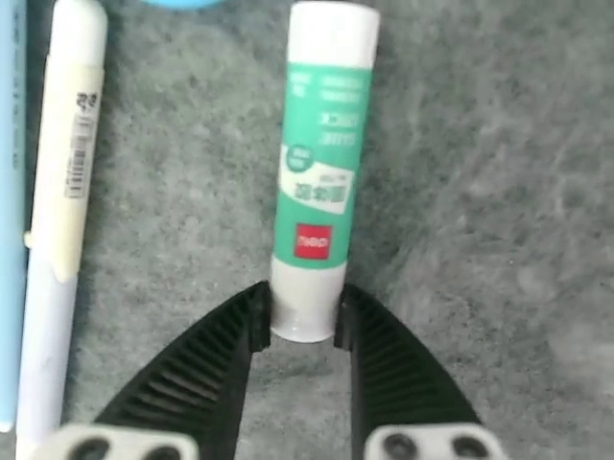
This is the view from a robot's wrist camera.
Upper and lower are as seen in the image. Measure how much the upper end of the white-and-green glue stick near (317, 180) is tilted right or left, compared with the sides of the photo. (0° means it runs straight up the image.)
6° right
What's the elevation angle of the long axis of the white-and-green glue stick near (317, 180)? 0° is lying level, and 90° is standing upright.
3°
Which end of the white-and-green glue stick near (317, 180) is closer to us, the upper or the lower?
the upper end
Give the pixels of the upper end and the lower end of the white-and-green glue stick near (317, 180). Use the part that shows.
(336, 1) and (300, 342)
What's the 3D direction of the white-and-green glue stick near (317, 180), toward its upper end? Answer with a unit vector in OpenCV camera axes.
x=0.09, y=-0.93, z=-0.35
